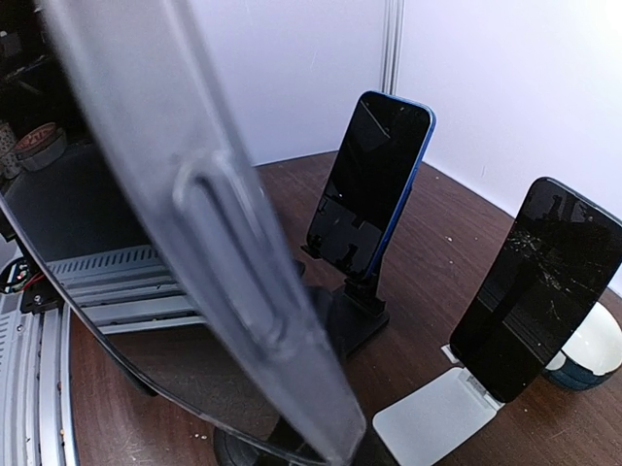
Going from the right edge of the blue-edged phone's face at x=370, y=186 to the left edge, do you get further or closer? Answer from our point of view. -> Further
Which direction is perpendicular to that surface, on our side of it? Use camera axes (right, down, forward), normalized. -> (-0.67, 0.02, -0.74)
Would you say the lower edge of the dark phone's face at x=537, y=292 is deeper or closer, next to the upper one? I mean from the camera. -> Deeper
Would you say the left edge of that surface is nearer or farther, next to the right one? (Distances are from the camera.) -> Farther
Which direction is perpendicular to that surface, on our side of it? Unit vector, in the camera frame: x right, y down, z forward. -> (-0.87, 0.07, -0.49)
